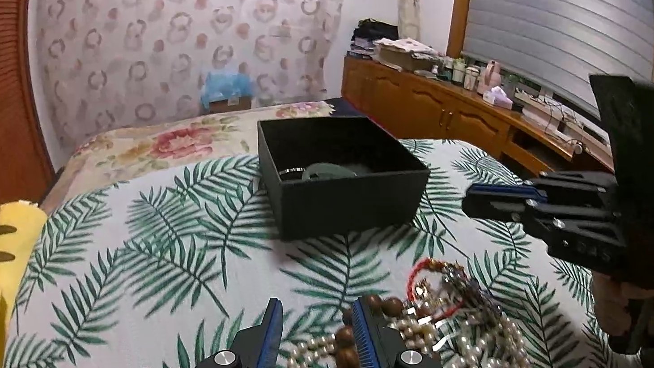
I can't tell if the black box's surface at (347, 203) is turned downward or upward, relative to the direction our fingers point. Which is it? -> down
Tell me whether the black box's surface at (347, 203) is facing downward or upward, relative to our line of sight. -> down
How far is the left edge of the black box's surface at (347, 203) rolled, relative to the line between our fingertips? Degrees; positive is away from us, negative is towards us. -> -17
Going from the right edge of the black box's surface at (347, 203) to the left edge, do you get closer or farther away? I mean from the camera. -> closer
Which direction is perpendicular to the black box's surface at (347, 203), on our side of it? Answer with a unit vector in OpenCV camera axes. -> [0.32, 0.55, -0.77]
